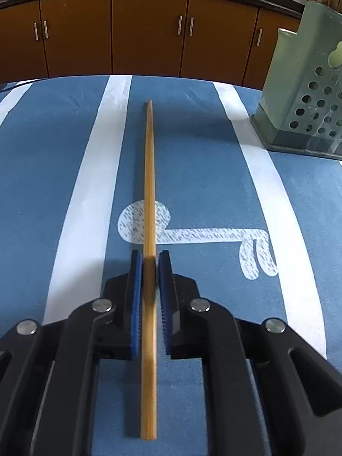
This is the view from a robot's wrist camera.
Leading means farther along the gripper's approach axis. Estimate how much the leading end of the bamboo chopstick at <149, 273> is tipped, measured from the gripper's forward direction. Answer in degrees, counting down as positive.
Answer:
-34
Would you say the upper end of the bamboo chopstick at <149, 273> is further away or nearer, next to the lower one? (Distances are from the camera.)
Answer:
further away
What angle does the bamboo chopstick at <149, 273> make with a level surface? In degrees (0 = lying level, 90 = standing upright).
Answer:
2 degrees
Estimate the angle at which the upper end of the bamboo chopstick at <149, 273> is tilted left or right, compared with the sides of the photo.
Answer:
0 degrees
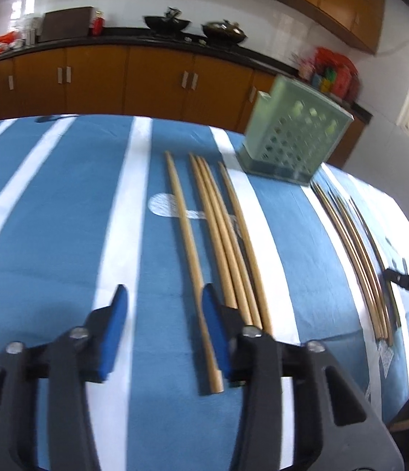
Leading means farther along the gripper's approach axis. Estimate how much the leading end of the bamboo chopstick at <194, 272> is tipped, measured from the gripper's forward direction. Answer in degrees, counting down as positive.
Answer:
-37
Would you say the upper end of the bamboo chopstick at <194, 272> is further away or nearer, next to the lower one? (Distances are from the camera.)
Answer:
further away
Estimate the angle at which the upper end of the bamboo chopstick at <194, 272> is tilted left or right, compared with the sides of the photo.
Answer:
11 degrees left
